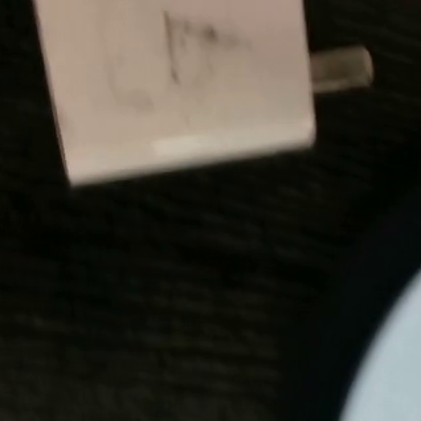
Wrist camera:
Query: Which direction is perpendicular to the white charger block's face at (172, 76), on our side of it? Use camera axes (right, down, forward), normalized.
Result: [0.26, 0.03, -0.97]
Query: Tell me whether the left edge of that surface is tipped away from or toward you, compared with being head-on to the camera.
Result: Toward.
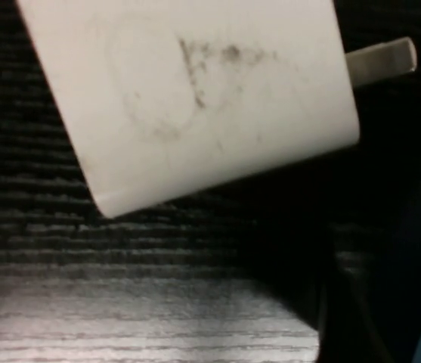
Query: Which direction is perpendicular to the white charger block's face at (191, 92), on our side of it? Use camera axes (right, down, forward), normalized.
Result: [0.05, 0.15, -0.99]
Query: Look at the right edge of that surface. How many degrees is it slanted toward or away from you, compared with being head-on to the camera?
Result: 1 deg away.
